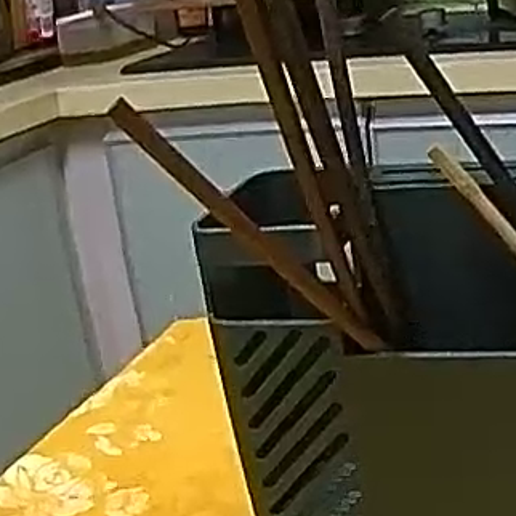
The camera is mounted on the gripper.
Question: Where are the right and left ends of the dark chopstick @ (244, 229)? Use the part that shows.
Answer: (379, 350) and (114, 104)

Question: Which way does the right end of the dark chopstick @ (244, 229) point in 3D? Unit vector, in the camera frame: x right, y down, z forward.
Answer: (0.72, 0.64, 0.29)

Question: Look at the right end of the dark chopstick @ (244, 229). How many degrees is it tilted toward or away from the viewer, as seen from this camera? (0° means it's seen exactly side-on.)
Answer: Away from the viewer by 15°

